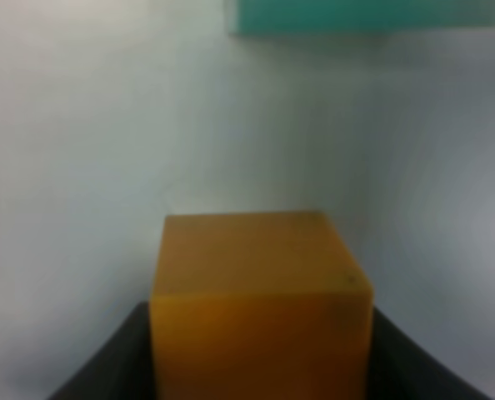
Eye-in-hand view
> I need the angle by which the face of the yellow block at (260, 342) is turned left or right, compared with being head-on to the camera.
8 degrees right
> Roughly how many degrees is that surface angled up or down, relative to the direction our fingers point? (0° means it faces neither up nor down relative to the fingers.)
6 degrees up
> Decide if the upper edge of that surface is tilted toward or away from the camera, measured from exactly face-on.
toward
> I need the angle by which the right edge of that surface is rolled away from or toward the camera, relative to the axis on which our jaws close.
2 degrees away
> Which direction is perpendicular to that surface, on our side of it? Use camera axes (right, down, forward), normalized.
(0.10, 0.28, -0.95)
